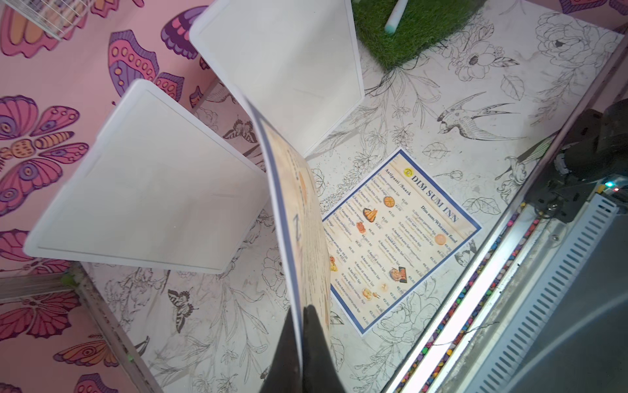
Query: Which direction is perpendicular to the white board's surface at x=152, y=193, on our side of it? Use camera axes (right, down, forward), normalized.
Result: (0.74, 0.43, -0.51)
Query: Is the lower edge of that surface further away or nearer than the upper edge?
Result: further away
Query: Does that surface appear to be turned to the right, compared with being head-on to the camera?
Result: yes
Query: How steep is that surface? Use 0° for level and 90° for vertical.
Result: 74°
